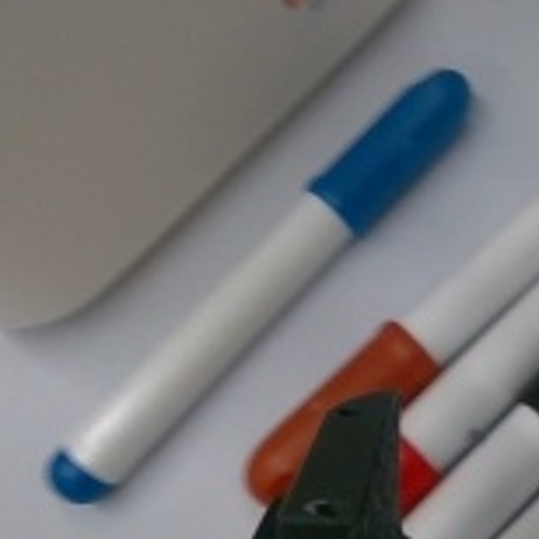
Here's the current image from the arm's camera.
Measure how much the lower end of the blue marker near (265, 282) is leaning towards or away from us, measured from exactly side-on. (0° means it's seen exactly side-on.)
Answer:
towards us by 3°
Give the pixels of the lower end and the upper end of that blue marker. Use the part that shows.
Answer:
(61, 495) and (463, 79)
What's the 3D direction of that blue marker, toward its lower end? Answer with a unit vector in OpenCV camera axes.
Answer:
(-0.69, 0.72, -0.07)
